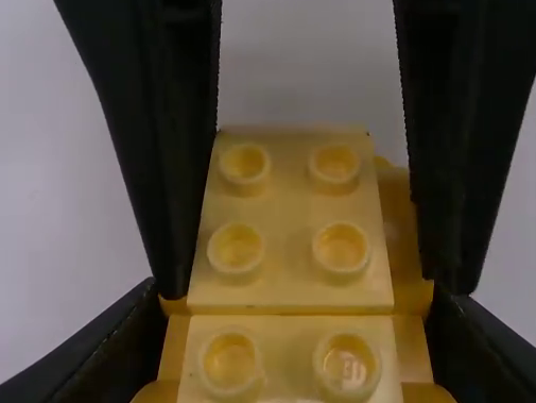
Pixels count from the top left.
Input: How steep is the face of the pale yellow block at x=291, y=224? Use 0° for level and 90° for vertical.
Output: 1°.
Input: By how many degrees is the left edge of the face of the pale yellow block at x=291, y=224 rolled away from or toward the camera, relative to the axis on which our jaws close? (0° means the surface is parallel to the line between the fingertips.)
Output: 1° away.
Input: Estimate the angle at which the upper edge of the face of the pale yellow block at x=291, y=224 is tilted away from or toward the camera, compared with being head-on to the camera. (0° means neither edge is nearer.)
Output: 30° away.
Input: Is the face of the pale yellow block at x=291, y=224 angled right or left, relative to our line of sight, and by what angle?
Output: 1° left.
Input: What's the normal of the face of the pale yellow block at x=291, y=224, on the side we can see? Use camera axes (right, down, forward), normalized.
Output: x=-0.06, y=-0.54, z=-0.84
